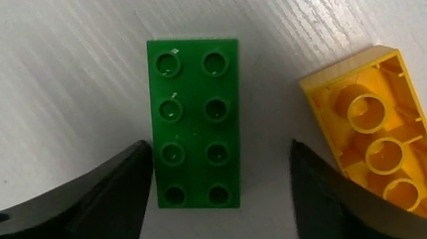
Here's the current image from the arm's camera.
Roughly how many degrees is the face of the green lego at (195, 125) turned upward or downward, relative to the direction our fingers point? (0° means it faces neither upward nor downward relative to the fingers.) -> up by 39 degrees
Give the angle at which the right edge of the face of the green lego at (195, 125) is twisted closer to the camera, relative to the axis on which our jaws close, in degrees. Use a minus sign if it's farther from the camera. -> 1
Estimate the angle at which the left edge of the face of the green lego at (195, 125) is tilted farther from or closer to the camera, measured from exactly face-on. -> farther by 7 degrees
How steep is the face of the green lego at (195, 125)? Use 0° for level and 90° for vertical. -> 2 degrees
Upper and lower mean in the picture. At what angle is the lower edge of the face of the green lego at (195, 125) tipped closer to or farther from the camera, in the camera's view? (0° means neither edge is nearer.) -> farther by 15 degrees
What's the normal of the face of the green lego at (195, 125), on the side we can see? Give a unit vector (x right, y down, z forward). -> (-0.08, 0.24, -0.97)
